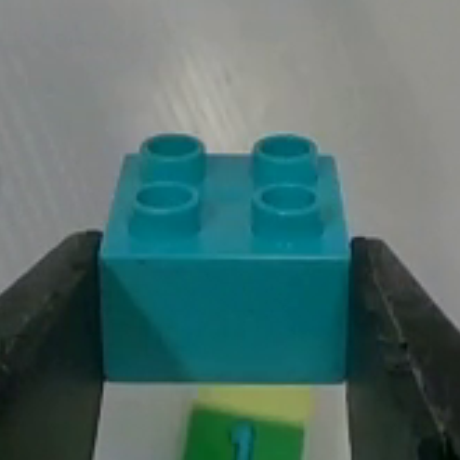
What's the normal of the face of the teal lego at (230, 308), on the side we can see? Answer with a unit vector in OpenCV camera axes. [-0.01, 0.49, -0.87]
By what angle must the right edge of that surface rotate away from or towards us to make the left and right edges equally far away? 0 degrees
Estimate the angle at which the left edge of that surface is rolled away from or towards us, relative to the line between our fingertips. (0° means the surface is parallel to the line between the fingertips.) towards us by 2 degrees
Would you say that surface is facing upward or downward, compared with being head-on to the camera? downward
